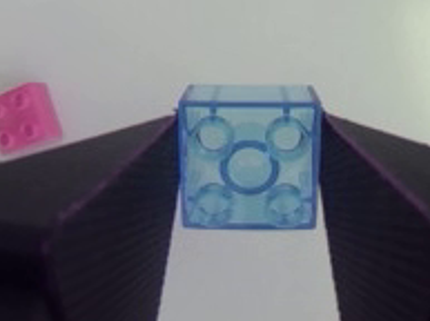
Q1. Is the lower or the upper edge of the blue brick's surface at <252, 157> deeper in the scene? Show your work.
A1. Normal (right, down, forward): [-0.13, 0.24, -0.96]
Result: Lower.

